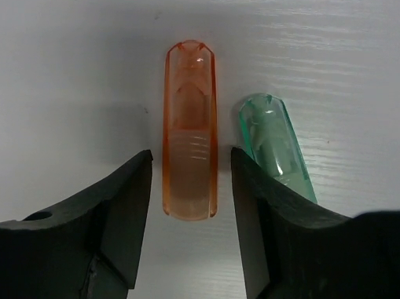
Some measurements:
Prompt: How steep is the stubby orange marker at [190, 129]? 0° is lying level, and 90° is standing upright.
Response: 4 degrees

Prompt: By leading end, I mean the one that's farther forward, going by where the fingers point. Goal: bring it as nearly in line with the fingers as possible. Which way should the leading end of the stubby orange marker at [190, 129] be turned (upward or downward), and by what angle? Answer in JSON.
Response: {"turn": "down", "degrees": 56}

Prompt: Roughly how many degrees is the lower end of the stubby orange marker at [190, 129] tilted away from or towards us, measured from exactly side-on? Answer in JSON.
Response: {"direction": "away", "degrees": 20}

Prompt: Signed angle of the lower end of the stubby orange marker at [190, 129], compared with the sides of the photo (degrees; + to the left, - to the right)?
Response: 1

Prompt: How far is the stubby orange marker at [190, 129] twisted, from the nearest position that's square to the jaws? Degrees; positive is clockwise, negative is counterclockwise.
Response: 3

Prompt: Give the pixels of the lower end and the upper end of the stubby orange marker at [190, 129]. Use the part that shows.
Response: [188, 220] and [192, 41]

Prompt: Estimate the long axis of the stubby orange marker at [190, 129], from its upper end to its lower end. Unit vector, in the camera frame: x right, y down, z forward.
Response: (-0.02, 0.93, 0.37)

